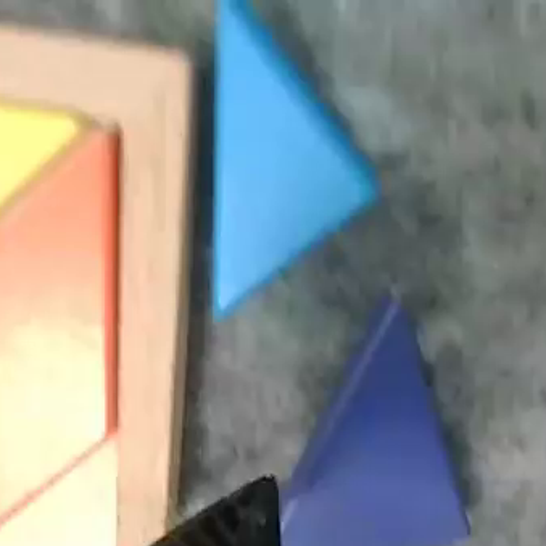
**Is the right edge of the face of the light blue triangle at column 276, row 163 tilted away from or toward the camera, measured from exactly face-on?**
toward

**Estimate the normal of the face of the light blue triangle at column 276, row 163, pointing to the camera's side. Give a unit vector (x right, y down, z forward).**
(-0.19, 0.27, -0.94)

